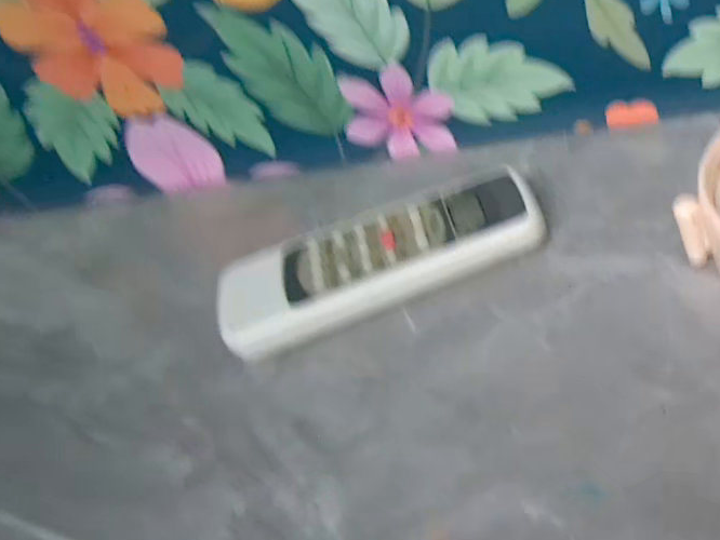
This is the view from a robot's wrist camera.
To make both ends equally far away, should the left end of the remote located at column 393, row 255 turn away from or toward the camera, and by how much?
turn it 8 degrees toward the camera
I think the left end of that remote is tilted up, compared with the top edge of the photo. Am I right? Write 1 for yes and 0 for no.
0
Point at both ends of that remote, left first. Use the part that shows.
column 214, row 324 and column 539, row 199
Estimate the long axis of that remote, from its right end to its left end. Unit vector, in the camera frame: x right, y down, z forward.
(-0.90, 0.40, 0.16)
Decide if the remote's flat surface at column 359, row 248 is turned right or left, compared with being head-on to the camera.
left
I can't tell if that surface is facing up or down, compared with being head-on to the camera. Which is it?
up
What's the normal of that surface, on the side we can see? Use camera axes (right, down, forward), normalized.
(-0.42, -0.70, -0.57)
